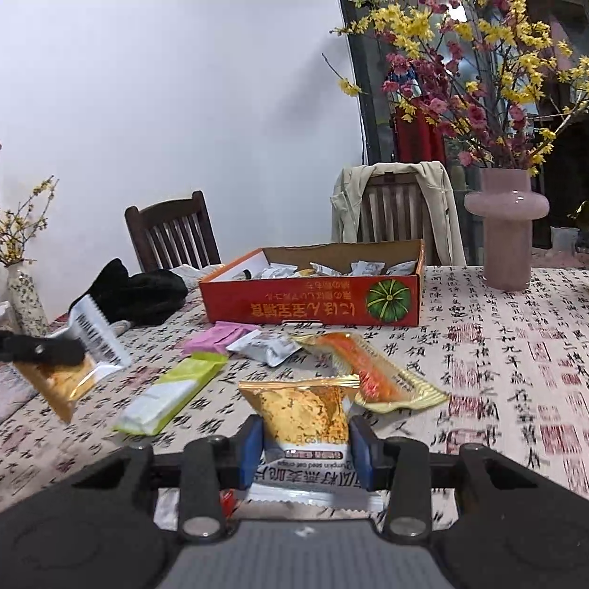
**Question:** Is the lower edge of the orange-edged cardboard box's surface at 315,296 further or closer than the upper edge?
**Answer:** further

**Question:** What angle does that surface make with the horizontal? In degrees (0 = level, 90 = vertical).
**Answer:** 88 deg

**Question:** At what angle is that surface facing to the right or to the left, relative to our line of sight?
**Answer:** 19 deg left

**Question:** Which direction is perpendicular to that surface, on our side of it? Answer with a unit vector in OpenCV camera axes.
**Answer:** [-0.35, 0.39, -0.85]

